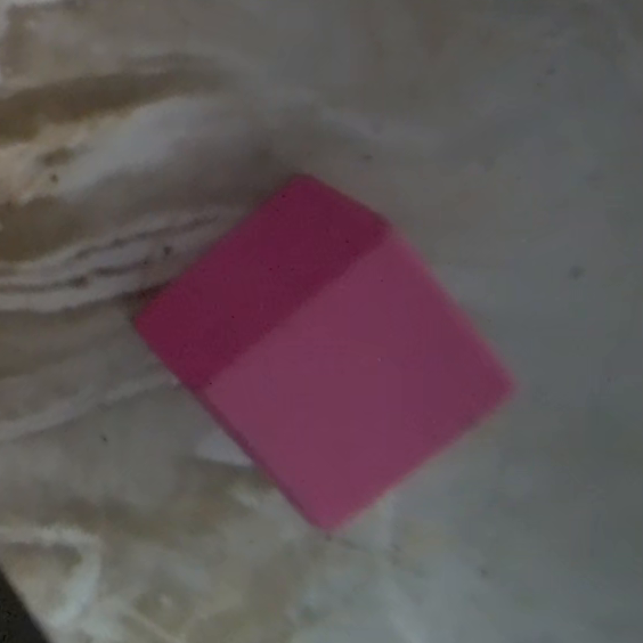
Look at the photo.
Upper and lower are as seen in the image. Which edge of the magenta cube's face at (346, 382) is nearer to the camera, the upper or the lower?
the upper edge
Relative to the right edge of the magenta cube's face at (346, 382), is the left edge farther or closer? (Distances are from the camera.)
closer
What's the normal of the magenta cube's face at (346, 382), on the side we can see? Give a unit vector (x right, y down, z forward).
(0.55, 0.49, -0.68)
